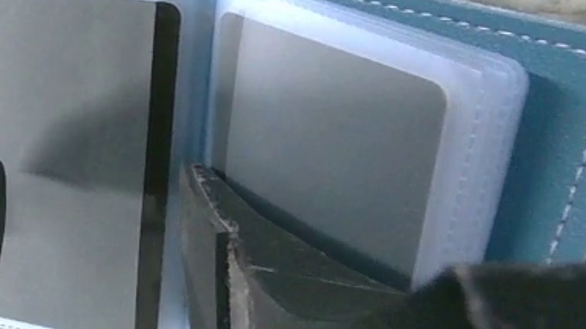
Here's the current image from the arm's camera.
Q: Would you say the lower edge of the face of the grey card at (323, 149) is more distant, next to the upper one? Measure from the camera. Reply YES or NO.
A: YES
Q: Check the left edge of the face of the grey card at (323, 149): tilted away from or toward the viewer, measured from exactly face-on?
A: away
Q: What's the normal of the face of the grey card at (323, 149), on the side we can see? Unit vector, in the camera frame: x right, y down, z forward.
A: (-0.59, 0.25, -0.77)
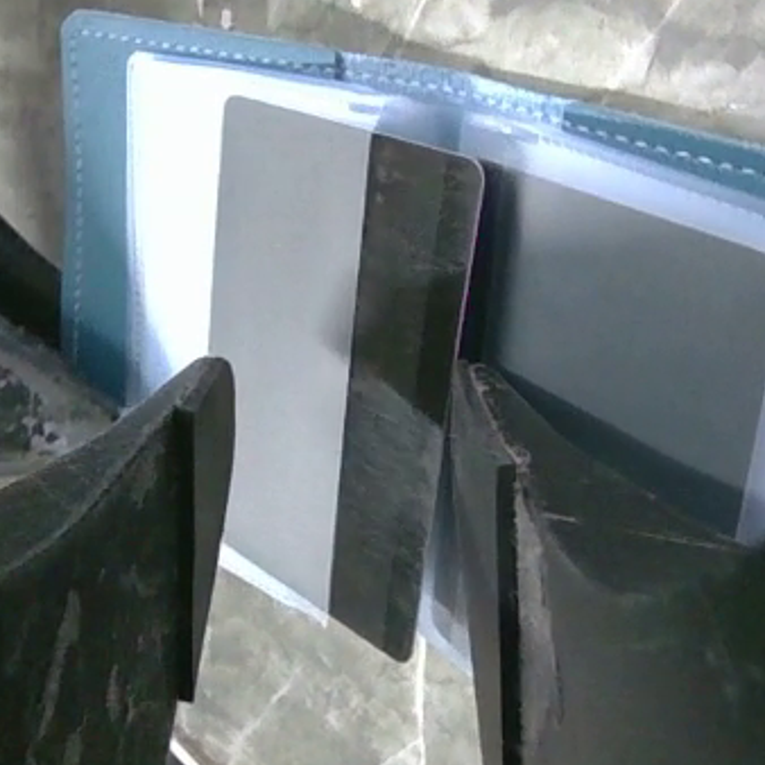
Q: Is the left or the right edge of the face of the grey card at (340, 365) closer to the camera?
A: right
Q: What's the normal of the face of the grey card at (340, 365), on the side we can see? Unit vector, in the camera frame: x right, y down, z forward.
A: (-0.61, 0.30, -0.73)
